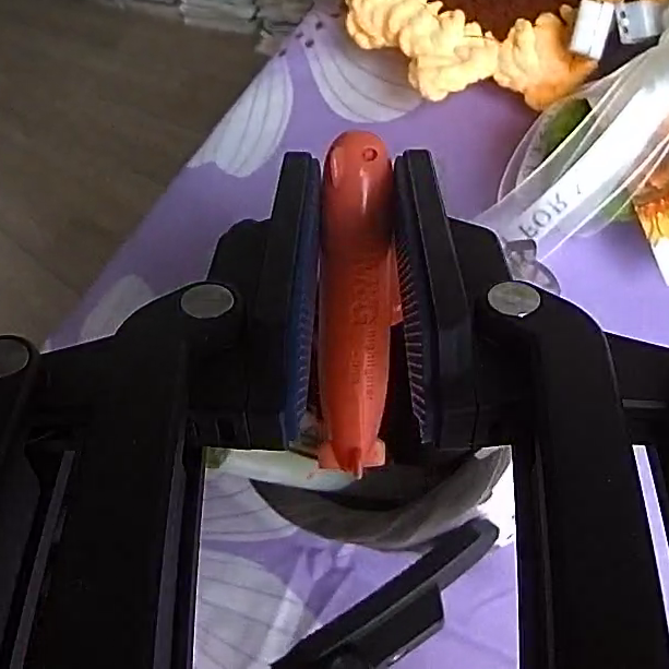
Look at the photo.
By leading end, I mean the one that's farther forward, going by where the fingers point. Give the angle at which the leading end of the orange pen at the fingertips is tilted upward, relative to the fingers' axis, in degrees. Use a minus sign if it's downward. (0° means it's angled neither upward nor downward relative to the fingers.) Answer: 69
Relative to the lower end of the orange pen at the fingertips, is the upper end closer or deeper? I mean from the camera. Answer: closer
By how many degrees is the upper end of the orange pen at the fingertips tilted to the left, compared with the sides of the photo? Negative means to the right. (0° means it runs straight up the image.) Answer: -2
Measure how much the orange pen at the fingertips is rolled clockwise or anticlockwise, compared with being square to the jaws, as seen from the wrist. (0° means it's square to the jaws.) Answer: 2 degrees clockwise
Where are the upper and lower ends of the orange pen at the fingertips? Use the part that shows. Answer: x=361, y=131 and x=348, y=474
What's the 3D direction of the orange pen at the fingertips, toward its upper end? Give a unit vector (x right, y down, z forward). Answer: x=0.03, y=-0.92, z=-0.39
